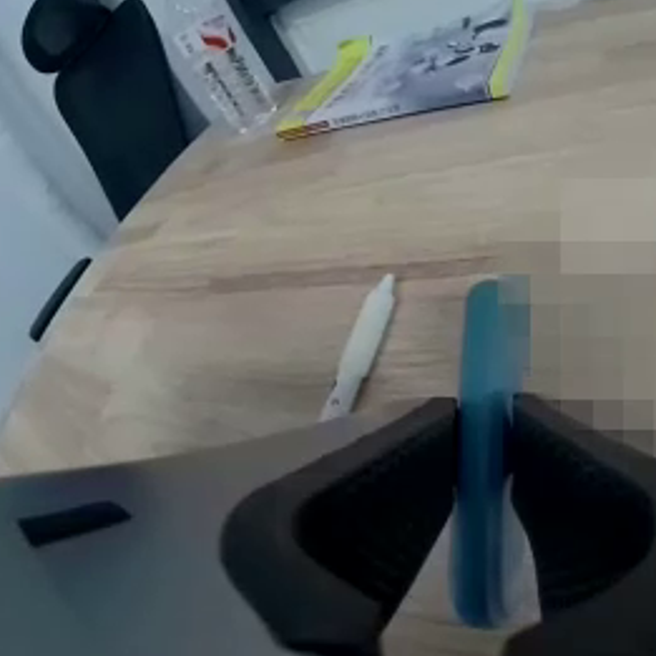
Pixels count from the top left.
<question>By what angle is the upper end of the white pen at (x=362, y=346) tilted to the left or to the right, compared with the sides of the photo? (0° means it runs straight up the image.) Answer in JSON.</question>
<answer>{"direction": "right", "degrees": 22}</answer>
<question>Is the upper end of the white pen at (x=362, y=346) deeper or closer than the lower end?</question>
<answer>deeper</answer>
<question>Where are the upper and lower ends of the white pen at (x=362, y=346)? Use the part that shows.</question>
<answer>(x=392, y=274) and (x=332, y=423)</answer>
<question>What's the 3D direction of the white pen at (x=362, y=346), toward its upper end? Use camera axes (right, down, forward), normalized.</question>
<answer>(0.40, -0.86, 0.31)</answer>
